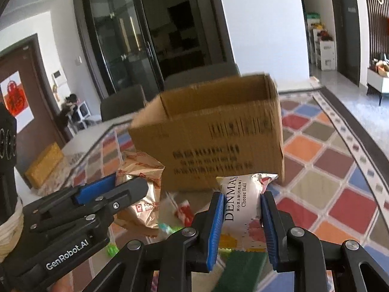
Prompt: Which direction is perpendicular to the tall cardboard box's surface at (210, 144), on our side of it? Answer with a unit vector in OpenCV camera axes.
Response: x=-0.23, y=0.61, z=-0.76

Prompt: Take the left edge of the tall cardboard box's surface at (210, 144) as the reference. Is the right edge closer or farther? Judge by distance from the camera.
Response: closer

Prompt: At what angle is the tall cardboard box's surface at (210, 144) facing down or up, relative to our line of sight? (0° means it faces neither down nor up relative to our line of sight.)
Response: 38° down

